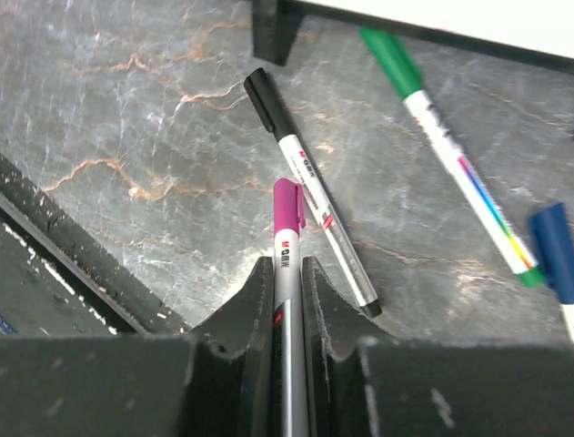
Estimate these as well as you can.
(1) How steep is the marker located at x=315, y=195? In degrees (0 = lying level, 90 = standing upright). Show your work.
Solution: Ends: upper x=252, y=71; lower x=377, y=315
Axis, lower to upper (right, down, forward): [-0.44, -0.89, 0.12]
Up: [-0.34, -0.01, -0.94]
Result: 2°
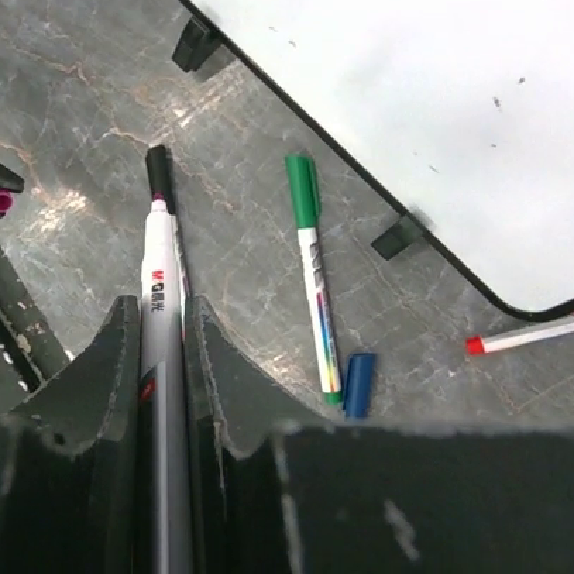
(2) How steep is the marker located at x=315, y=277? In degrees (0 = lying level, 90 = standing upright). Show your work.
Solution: Ends: upper x=297, y=154; lower x=333, y=404
Axis, lower to upper (right, down, forward): [-0.13, -0.98, -0.12]
Up: [-0.09, 0.13, -0.99]
Result: 1°
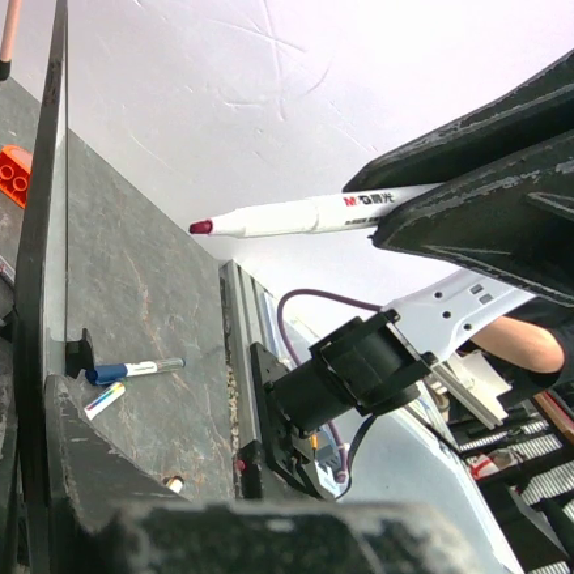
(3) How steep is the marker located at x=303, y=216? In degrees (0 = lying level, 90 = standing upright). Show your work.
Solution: Ends: left x=189, y=231; right x=438, y=197
Axis, right to left (right, down, forward): [-0.85, 0.13, -0.51]
Up: [0.76, -0.61, -0.23]
Result: 38°
